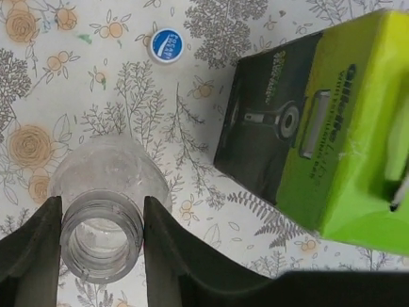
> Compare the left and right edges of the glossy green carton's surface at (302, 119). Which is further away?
the left edge
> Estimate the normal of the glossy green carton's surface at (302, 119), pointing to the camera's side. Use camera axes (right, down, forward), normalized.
[-0.95, -0.21, -0.25]
